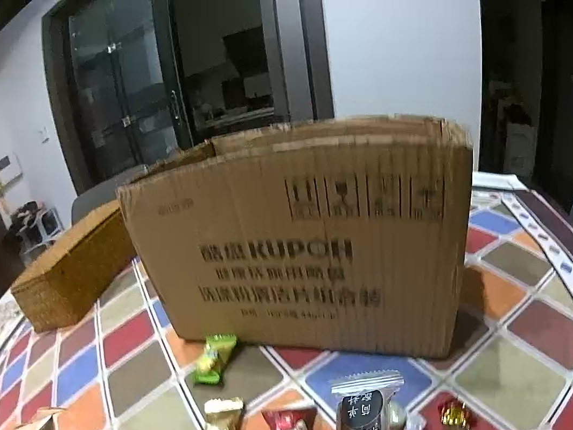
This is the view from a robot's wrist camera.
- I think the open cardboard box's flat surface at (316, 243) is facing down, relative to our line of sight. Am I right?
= Yes
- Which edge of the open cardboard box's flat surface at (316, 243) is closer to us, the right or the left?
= The right edge
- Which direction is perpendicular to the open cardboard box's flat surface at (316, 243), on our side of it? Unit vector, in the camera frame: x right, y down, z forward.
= [-0.34, 0.41, -0.85]
